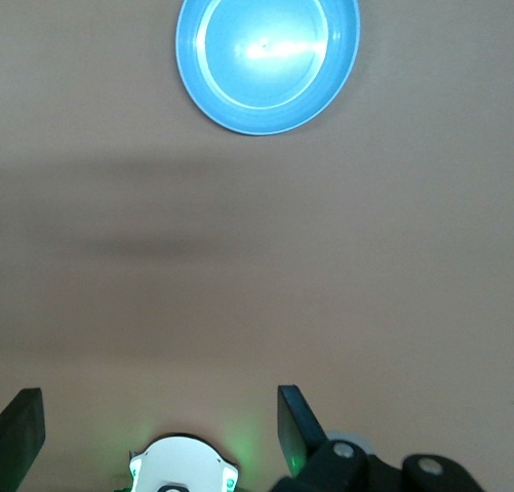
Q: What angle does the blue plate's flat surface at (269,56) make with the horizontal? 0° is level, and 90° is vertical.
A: 1°
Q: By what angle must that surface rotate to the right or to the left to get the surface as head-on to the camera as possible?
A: Turn it left by 2°
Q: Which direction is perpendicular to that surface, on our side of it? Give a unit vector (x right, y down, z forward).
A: x=0.02, y=0.32, z=-0.95
